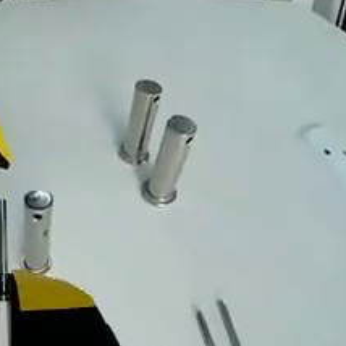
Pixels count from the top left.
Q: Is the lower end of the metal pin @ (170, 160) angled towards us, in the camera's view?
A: nope
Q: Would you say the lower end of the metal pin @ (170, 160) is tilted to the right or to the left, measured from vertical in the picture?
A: left
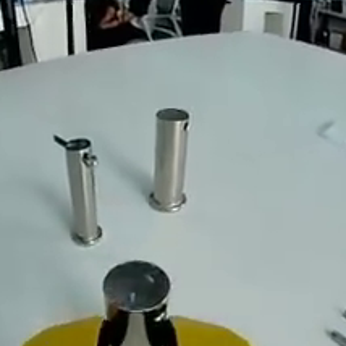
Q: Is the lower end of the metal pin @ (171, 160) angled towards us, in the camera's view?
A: nope
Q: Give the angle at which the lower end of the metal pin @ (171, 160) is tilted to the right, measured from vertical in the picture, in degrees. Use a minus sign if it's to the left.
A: -5
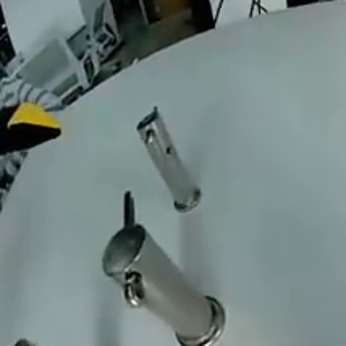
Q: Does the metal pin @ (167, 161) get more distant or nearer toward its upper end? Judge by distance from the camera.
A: nearer
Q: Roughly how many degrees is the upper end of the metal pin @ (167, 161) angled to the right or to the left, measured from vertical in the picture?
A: 28 degrees left
